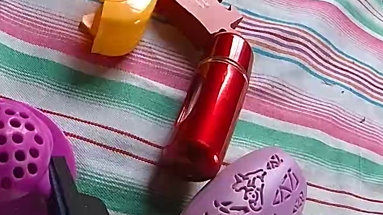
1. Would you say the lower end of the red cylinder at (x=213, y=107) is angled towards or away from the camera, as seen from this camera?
towards the camera
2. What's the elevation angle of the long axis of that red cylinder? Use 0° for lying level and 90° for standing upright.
3 degrees
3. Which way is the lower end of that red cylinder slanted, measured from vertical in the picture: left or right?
left
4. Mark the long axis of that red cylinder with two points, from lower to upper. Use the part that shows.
(x=183, y=177) and (x=237, y=34)
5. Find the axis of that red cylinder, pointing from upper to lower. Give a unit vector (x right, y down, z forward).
[-0.34, 0.76, -0.55]
